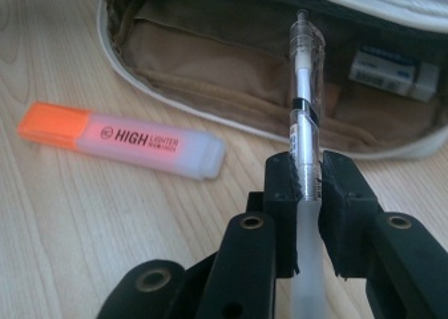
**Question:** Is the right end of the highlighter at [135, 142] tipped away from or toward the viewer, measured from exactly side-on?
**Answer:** Toward the viewer.

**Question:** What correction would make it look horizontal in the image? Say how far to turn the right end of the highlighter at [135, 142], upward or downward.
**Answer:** Turn it upward by 12°.

